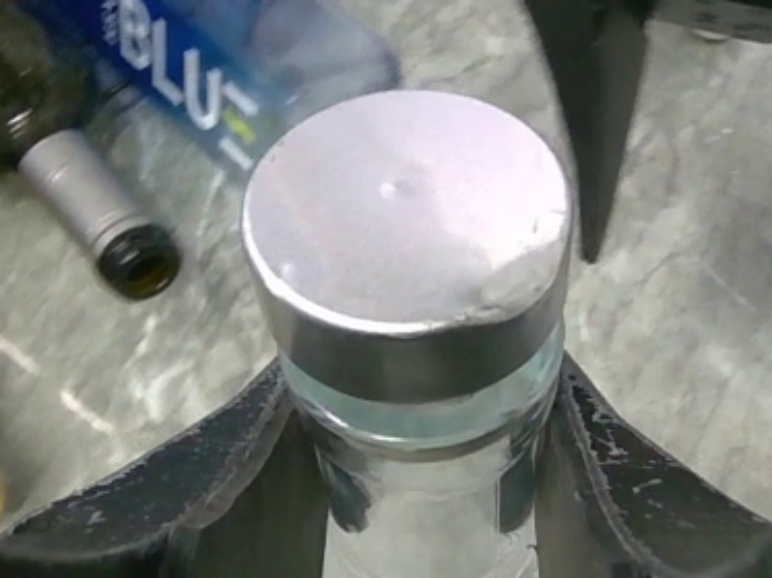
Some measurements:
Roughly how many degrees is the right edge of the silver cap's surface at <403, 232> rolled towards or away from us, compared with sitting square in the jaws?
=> towards by 1 degree
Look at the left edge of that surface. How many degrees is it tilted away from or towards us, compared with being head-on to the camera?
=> away by 6 degrees
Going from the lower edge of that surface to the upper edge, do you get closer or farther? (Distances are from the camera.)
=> farther
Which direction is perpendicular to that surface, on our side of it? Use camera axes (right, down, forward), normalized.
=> x=-0.10, y=-0.52, z=-0.85
